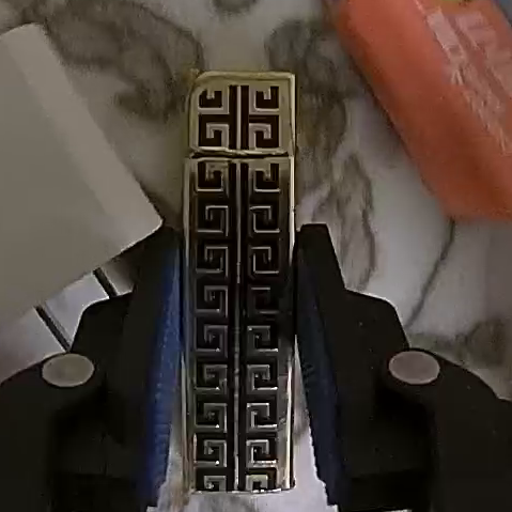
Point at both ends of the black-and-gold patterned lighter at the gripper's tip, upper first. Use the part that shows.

(235,71) and (237,494)

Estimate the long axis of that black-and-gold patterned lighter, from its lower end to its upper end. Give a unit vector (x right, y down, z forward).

(-0.01, -1.00, -0.05)

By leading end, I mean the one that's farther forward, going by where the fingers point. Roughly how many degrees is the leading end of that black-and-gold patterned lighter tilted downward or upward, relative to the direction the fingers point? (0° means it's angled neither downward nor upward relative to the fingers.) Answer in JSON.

{"direction": "up", "degrees": 62}

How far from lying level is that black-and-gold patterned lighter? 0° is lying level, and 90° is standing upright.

1 degree

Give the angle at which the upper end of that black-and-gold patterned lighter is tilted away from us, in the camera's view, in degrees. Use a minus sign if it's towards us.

-6

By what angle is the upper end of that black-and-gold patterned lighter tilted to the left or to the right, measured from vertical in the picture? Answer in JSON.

{"direction": "none", "degrees": 0}

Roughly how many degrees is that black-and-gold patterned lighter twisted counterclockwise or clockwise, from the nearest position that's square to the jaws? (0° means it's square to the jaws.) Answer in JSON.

{"direction": "none", "degrees": 0}

